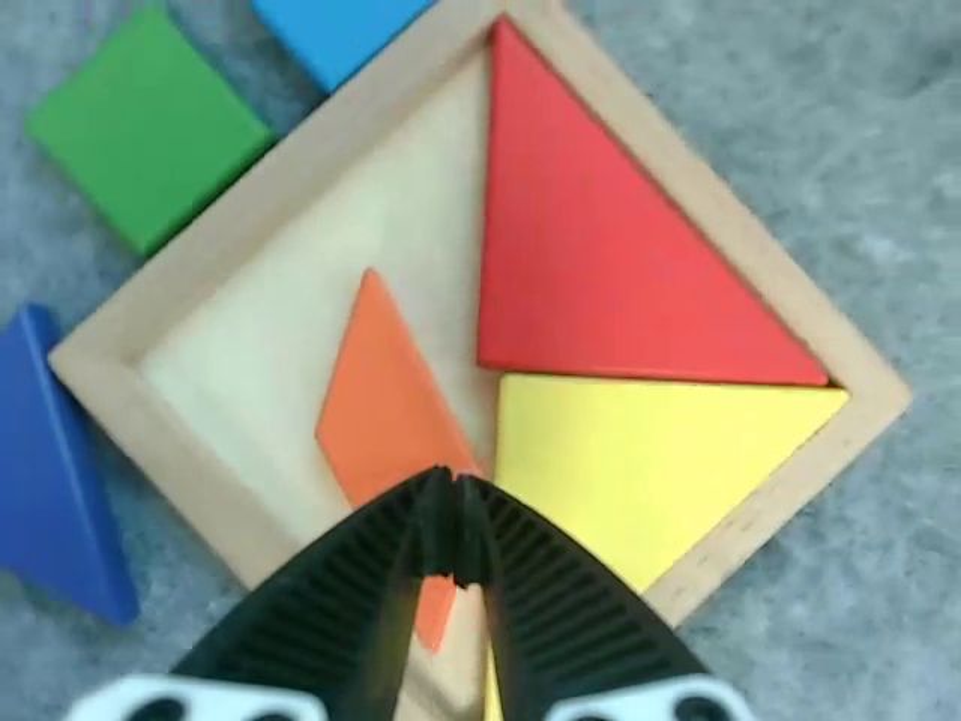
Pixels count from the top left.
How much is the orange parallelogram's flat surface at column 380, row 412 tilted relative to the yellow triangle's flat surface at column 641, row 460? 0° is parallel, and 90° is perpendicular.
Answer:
4°.
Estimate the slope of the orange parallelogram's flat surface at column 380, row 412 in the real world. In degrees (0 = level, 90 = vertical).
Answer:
4°.
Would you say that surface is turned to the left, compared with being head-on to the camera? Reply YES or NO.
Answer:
YES
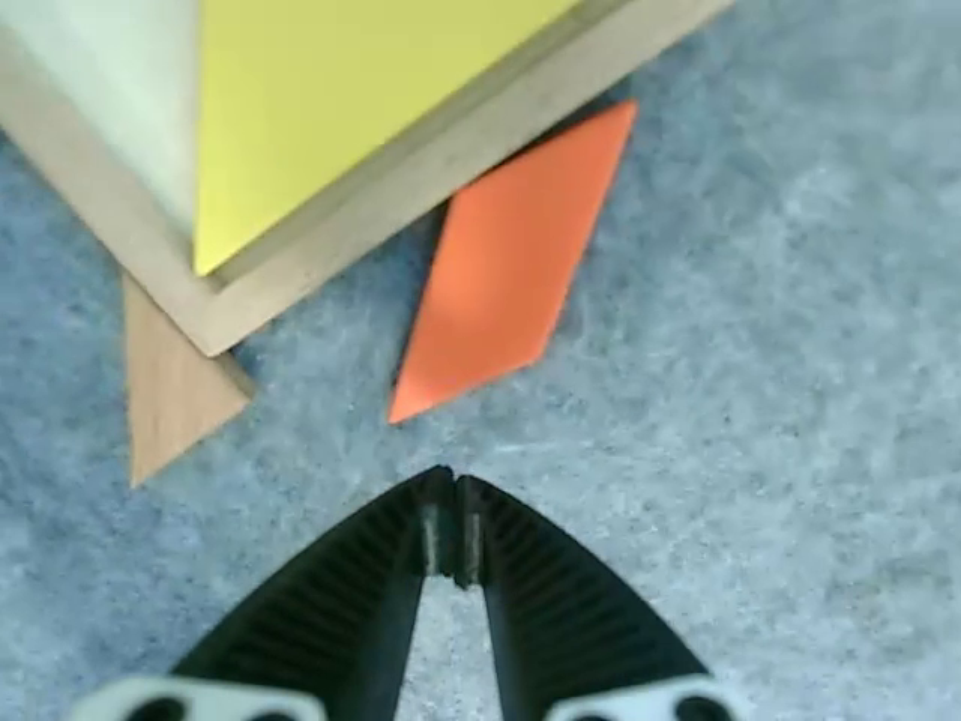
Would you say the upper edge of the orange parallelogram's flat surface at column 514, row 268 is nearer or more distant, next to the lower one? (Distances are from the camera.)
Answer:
Nearer.
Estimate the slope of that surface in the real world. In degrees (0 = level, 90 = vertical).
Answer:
1°.
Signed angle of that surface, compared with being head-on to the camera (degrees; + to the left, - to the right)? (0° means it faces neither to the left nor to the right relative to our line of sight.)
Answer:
0
